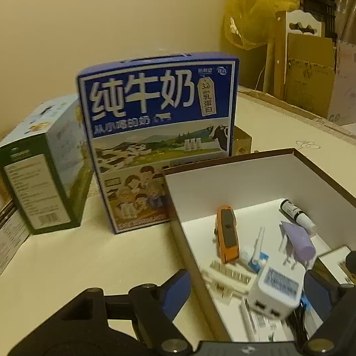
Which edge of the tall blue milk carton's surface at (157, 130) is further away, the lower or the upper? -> lower
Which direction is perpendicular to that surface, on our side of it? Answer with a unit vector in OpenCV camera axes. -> [0.21, 0.51, -0.84]
